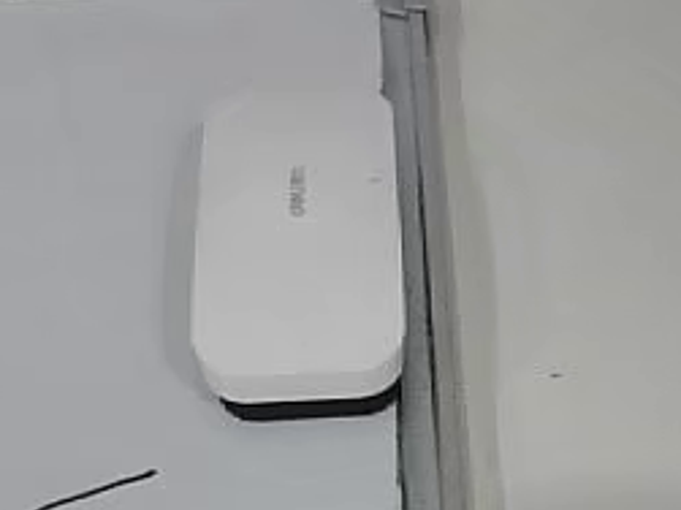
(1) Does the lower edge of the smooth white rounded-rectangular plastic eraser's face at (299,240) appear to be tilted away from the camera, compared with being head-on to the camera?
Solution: nope
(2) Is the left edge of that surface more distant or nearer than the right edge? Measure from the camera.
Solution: more distant
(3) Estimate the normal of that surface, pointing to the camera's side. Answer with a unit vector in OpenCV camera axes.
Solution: x=-0.09, y=-0.75, z=-0.65
